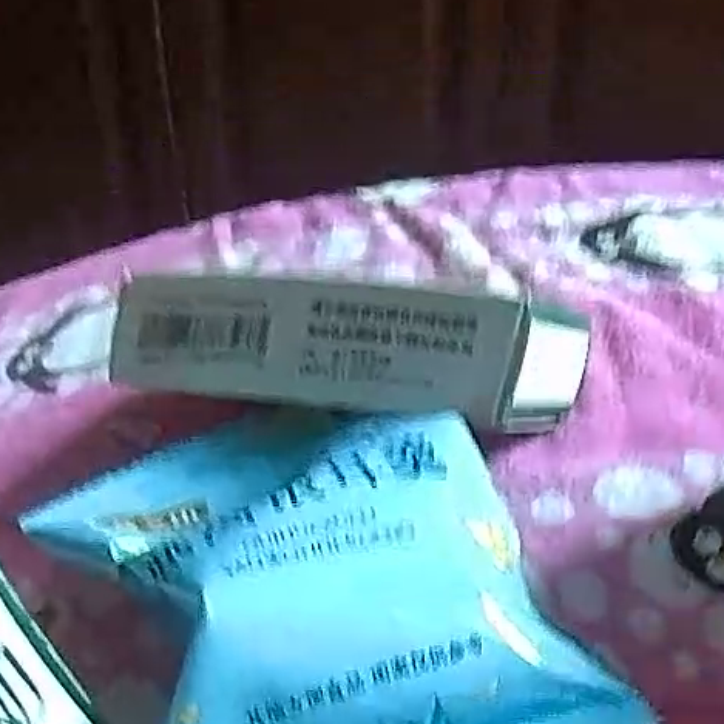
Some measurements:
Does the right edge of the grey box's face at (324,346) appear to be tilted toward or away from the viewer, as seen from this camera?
toward the viewer

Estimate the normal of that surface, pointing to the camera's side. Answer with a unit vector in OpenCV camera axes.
x=-0.46, y=-0.06, z=-0.89

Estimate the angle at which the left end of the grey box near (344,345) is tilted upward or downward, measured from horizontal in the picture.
upward by 5 deg

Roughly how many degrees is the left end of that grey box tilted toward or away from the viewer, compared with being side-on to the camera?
away from the viewer by 30 deg

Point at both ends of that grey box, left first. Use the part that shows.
(106,334) and (583,379)

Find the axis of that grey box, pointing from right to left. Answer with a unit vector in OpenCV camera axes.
x=-0.88, y=-0.15, z=0.45

